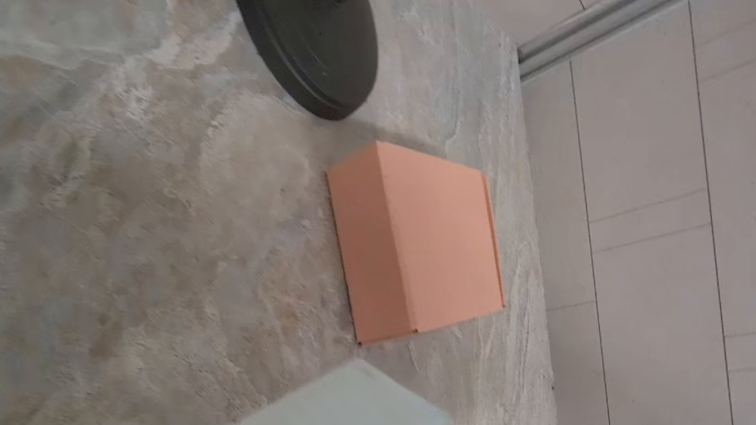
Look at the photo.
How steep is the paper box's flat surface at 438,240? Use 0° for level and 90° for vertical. 0 degrees
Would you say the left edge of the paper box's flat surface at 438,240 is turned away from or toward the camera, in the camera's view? Toward
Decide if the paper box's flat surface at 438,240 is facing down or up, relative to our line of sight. Up
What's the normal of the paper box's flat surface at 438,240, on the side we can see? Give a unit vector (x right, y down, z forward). (0.80, -0.29, -0.52)
